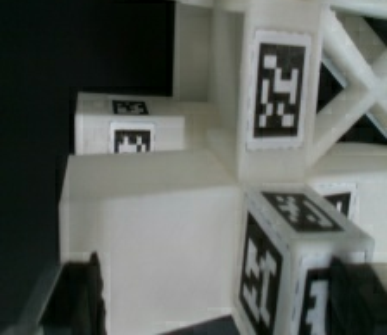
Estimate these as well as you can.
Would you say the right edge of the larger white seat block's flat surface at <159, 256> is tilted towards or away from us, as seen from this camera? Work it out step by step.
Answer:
Normal (right, down, forward): (0.32, 0.23, -0.92)
Result: away
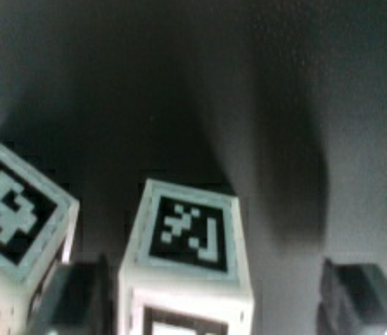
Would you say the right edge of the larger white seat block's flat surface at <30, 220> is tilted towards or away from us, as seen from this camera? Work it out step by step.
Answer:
Normal (right, down, forward): (0.44, -0.79, -0.43)
Result: away
